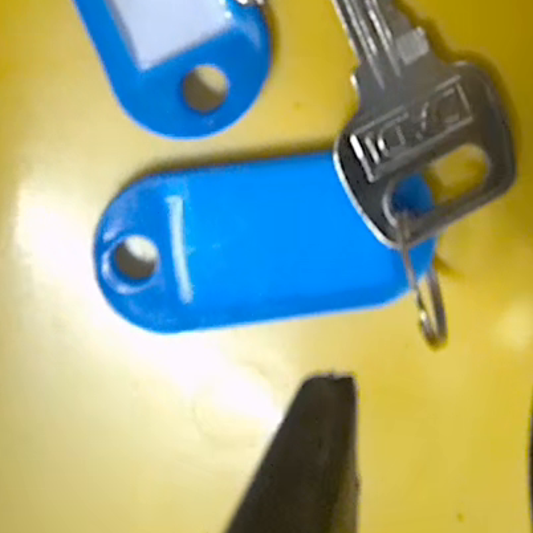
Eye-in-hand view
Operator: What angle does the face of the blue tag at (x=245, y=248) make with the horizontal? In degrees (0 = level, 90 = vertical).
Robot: 3°
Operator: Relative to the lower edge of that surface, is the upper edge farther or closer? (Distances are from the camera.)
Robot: closer
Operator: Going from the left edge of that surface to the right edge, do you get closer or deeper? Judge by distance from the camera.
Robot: closer
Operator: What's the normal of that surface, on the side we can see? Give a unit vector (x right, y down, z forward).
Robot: (-0.12, 0.47, -0.88)
